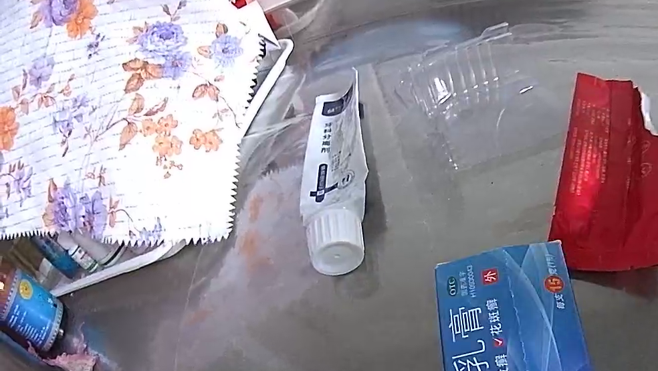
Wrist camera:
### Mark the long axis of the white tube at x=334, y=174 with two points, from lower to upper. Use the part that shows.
x=337, y=275 and x=339, y=72

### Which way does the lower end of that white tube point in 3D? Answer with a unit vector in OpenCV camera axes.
[0.01, 0.56, -0.83]

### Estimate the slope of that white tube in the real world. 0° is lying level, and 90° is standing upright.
7°

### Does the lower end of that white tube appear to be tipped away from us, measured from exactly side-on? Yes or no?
no

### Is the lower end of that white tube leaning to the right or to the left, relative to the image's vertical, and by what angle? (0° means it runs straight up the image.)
0°

